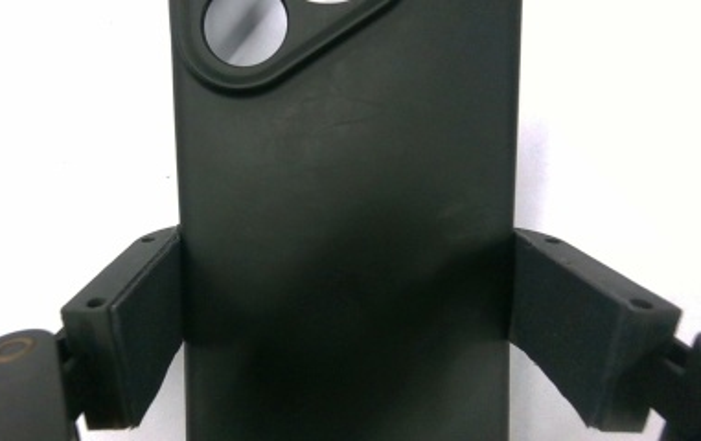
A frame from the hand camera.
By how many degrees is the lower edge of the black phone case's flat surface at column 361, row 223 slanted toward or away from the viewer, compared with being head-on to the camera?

Away by 8°.

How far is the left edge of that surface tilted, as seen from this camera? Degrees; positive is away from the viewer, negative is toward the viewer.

-7

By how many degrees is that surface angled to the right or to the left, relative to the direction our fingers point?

0°.

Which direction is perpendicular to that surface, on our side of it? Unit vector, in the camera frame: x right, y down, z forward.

x=0.09, y=0.13, z=-0.99

